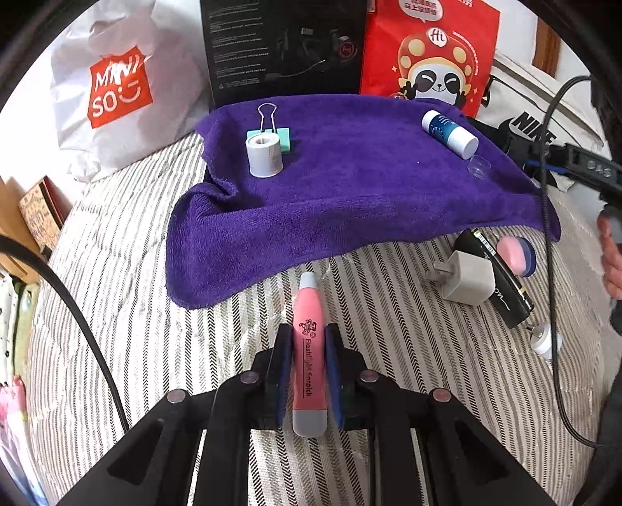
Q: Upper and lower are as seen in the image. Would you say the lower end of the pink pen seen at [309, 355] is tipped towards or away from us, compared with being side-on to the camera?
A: Towards
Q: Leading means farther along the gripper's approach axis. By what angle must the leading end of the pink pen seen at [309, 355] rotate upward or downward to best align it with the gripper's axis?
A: Turn it 44° down
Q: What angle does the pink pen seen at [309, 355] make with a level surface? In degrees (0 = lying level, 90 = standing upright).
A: 1°
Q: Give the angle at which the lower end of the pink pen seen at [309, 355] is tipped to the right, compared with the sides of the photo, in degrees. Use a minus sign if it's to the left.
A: 1
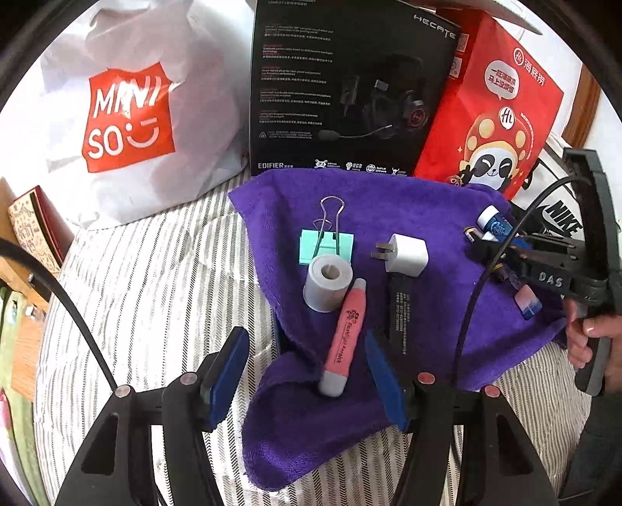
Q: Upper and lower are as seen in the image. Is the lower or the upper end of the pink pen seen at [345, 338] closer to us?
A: Lower
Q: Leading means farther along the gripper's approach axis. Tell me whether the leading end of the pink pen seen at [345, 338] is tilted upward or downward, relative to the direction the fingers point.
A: Up
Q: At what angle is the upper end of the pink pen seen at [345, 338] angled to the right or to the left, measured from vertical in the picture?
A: 15° right
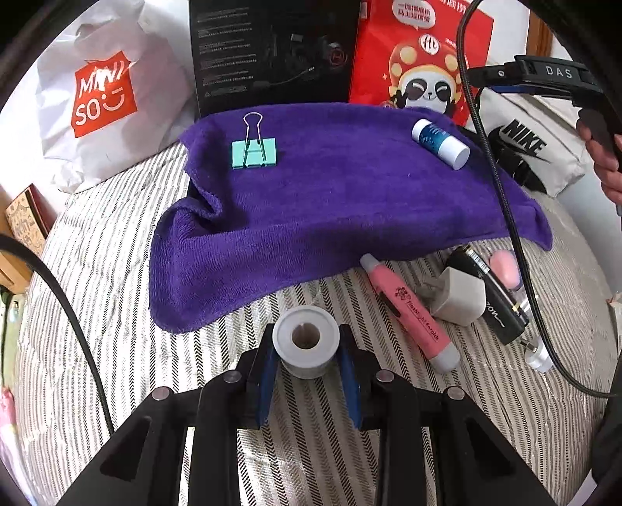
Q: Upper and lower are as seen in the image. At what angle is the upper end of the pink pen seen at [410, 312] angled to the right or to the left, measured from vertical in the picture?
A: 38° left
